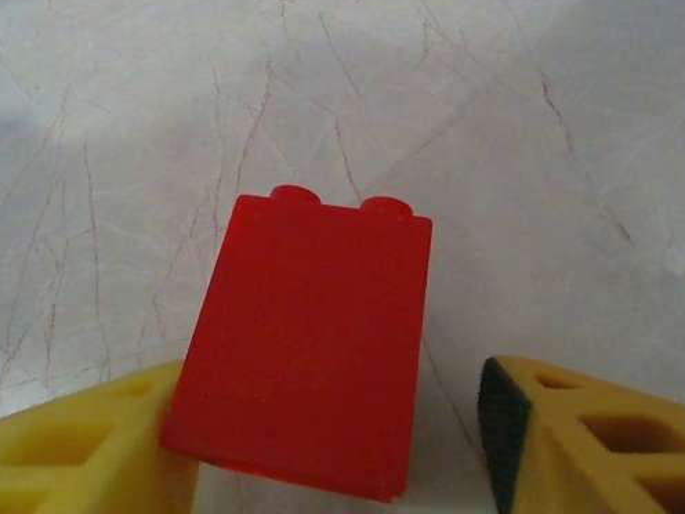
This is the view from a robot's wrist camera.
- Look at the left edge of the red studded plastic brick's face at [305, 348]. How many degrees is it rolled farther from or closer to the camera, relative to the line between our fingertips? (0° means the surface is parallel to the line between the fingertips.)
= 2° farther from the camera
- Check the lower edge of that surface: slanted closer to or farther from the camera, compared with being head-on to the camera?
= closer to the camera
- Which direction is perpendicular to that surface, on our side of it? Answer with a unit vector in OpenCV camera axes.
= [-0.05, -0.40, -0.92]
